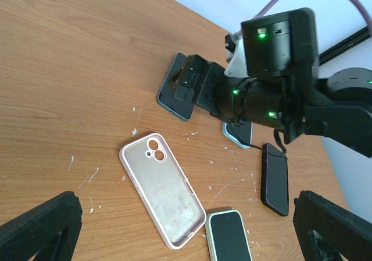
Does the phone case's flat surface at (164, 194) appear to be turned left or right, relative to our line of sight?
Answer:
right
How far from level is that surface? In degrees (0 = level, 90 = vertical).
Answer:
1 degree
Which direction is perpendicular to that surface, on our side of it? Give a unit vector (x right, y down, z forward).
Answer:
x=0.58, y=-0.38, z=-0.71
